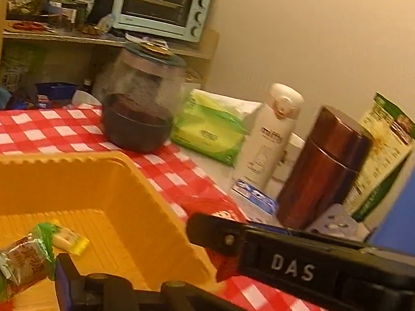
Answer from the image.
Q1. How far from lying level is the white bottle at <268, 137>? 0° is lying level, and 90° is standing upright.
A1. 88°

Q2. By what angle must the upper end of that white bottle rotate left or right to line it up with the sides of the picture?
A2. turn it left by 26°

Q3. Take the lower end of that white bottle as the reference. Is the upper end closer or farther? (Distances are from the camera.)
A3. closer

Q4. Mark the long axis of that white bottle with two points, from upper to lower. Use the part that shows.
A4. <290, 87> and <243, 185>

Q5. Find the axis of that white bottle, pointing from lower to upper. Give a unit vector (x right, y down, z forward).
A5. x=0.40, y=-0.82, z=-0.42

